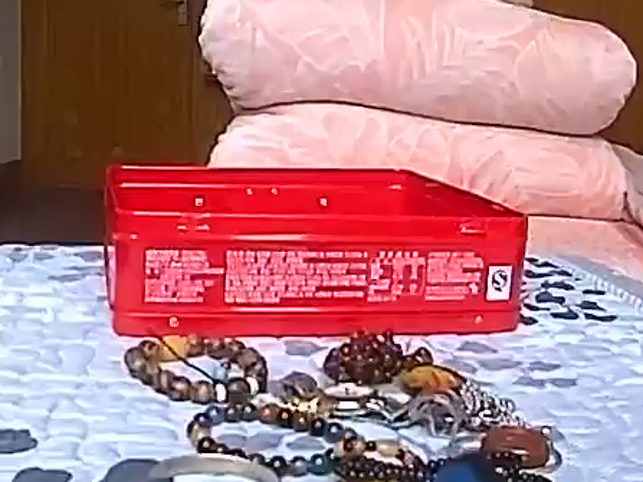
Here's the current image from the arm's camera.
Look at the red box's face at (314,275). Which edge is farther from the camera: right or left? The right edge.
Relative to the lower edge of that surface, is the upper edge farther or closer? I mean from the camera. Closer.
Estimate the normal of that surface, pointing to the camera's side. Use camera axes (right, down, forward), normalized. x=0.26, y=0.18, z=-0.95
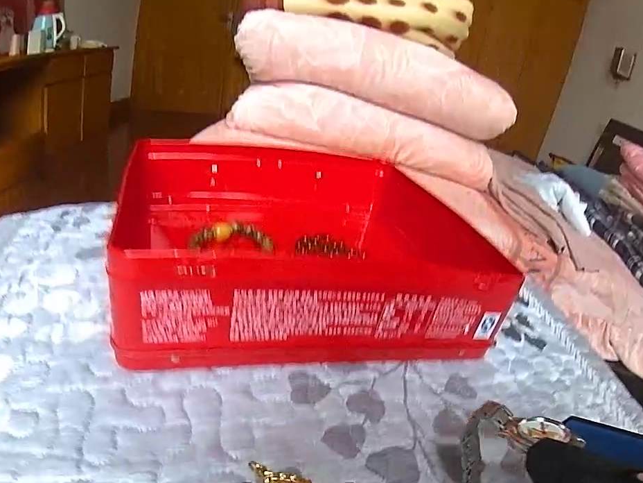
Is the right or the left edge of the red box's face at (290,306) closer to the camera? The left edge.
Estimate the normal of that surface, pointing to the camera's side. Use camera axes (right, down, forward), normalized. x=0.30, y=0.44, z=-0.85
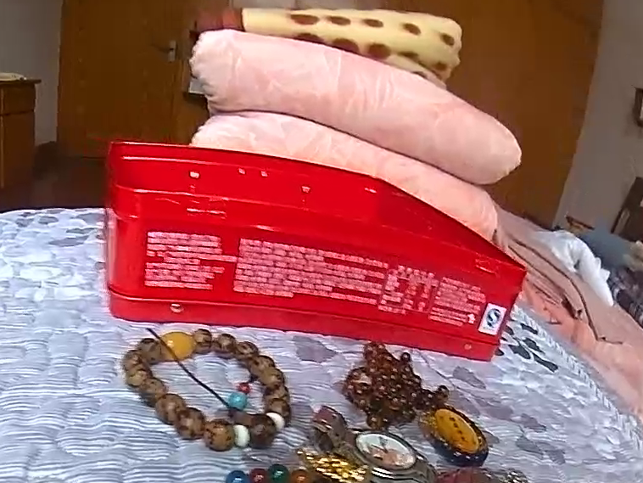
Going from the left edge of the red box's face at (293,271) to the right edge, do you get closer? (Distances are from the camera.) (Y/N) N
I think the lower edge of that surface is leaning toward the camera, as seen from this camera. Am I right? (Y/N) N
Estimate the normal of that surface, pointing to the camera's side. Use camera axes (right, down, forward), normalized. x=0.34, y=0.31, z=-0.89
